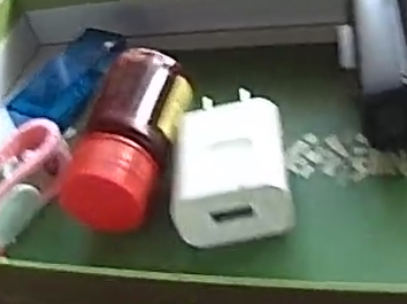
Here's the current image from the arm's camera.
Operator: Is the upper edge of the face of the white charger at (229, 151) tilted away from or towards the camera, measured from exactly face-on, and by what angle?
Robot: away by 47 deg
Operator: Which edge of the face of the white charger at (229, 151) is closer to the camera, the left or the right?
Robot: right
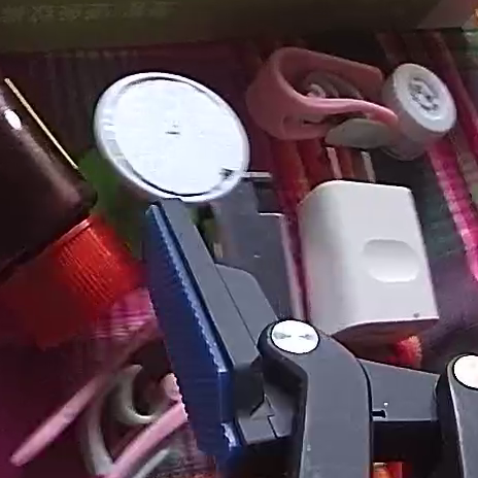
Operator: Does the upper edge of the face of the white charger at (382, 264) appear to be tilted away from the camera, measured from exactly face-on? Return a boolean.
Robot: true
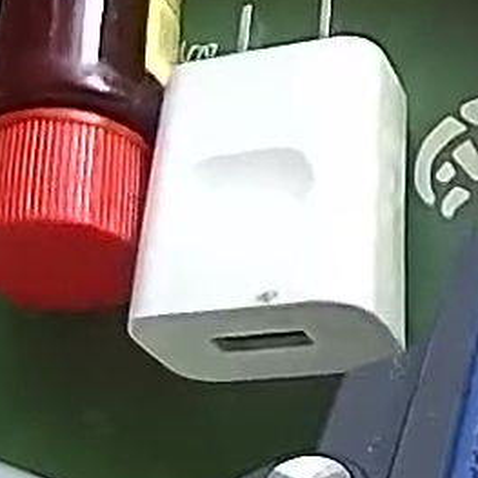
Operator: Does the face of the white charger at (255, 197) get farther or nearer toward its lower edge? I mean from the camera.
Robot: nearer
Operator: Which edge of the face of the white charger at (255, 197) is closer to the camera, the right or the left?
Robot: right
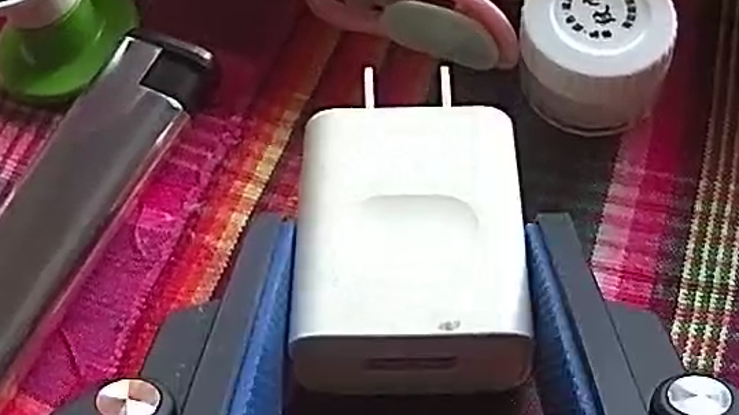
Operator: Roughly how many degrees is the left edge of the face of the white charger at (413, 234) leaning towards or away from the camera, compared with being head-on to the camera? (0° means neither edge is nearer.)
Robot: away by 1 deg
